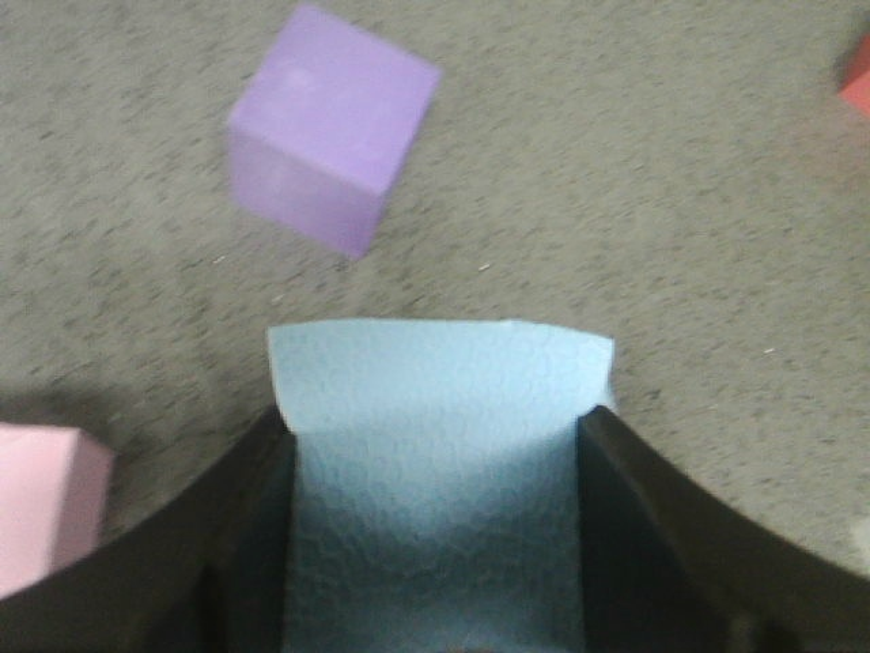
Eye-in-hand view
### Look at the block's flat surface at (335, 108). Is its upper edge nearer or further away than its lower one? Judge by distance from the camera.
Further away

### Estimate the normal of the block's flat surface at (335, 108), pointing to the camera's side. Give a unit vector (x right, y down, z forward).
x=0.25, y=-0.27, z=-0.93

